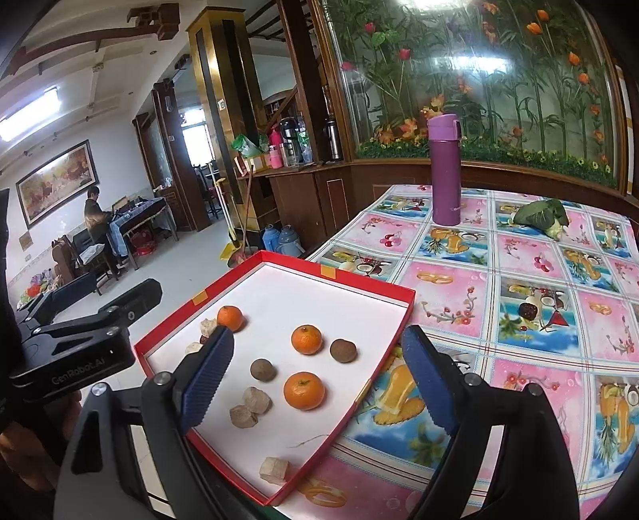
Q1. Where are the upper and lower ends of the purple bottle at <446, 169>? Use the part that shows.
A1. <443, 113> and <445, 225>

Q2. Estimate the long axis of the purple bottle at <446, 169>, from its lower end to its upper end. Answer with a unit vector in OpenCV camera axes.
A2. x=-0.17, y=-0.84, z=-0.51

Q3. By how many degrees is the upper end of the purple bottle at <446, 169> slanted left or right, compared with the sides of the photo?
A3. 1° left.

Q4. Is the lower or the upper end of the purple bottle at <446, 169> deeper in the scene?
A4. Lower.

